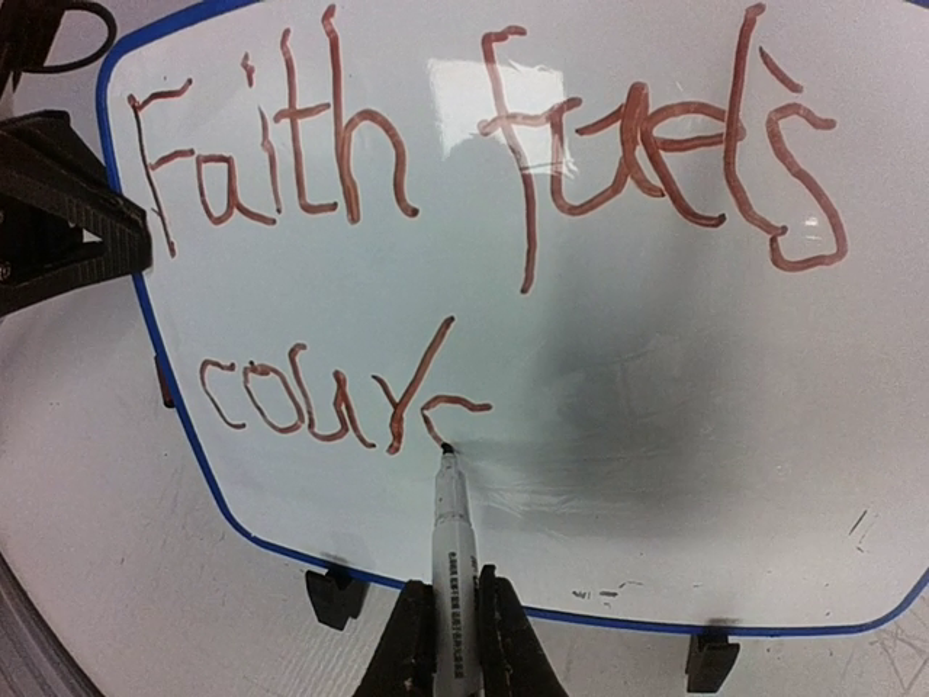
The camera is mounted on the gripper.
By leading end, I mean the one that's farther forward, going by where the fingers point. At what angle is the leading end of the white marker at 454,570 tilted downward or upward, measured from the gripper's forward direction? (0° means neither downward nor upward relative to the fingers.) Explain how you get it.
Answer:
Ends: upper 449,444; lower 459,696
Axis, lower to upper (right, down, forward): x=-0.05, y=-0.38, z=0.93
Fingers: x=-0.02, y=-0.44, z=0.90
Result: Down by 4 degrees
